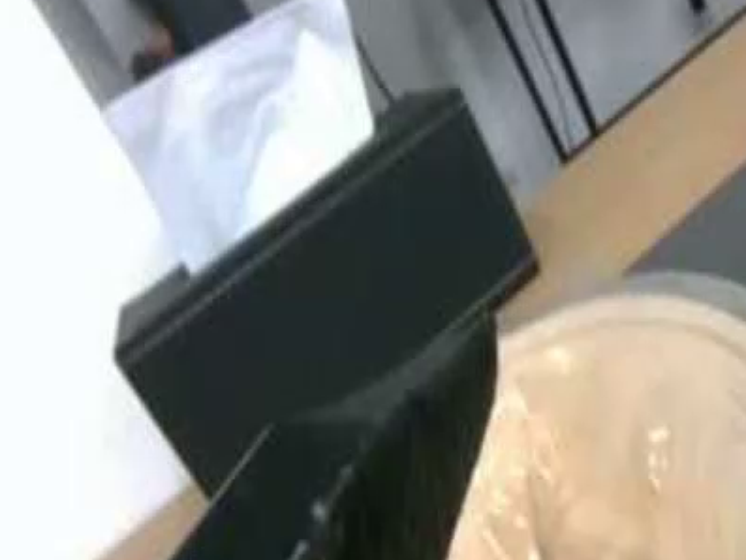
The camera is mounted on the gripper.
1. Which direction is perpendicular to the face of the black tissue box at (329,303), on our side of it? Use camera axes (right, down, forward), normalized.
x=0.19, y=0.11, z=-0.97
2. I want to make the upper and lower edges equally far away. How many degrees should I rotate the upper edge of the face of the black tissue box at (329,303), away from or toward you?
Turn it 8° away from me.
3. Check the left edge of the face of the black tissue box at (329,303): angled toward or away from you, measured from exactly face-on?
Toward me.
